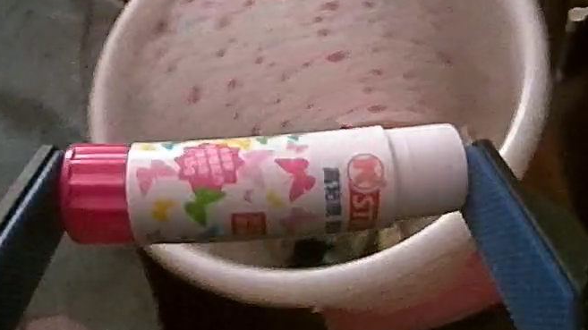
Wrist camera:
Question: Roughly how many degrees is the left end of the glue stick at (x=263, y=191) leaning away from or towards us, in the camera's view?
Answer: 1° towards

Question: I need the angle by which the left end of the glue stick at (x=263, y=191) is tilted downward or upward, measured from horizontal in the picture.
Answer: 5° down

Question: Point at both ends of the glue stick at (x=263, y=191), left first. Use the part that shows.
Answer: (x=59, y=201) and (x=466, y=163)

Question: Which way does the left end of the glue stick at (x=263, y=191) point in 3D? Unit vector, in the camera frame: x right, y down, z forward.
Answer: (-0.99, 0.10, -0.07)

